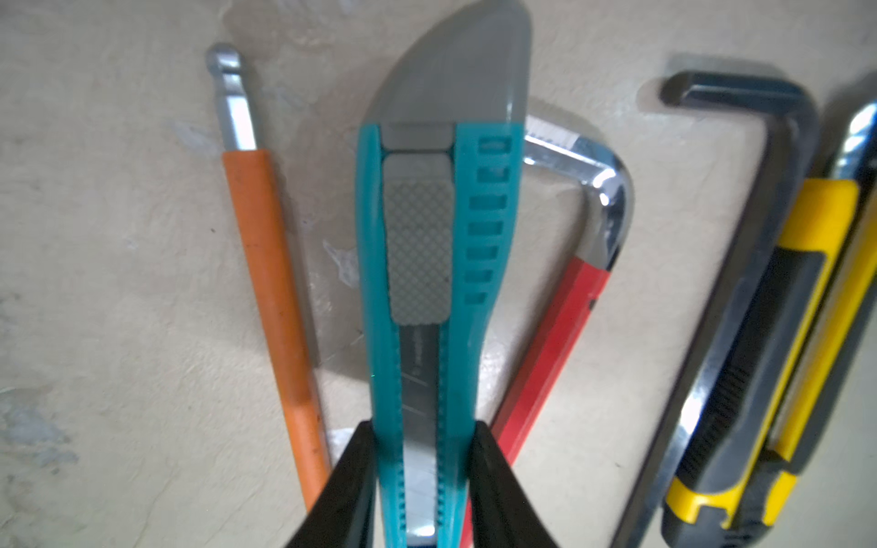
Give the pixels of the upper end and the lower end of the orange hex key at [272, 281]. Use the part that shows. [219, 43] and [323, 503]
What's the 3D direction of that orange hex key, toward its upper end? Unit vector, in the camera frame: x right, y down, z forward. (-0.04, -0.93, -0.36)
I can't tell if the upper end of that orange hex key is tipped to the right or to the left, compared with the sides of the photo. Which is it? Left
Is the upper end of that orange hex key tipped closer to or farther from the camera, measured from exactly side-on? Closer
